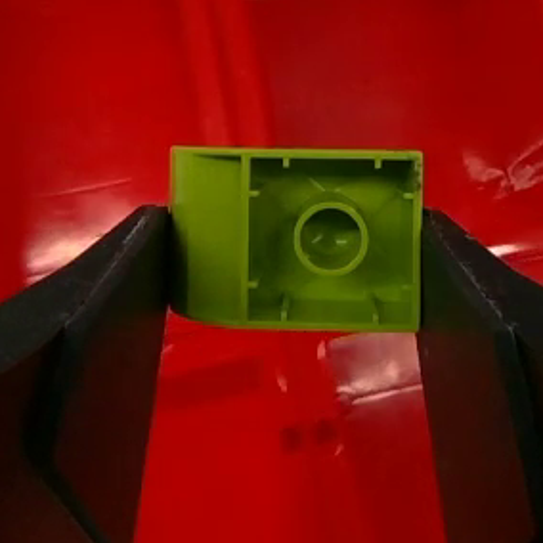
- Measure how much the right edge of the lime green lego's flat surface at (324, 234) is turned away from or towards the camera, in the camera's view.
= 7° away from the camera
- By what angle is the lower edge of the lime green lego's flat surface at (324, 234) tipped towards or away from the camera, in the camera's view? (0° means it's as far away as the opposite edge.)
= 8° away from the camera
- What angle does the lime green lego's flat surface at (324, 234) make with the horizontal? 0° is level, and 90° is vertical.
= 16°
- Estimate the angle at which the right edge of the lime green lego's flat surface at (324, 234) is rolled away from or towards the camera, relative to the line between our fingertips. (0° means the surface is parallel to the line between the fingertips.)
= 5° away from the camera
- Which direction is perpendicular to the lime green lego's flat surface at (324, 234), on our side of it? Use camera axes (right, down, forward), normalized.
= (0.05, 0.18, -0.98)
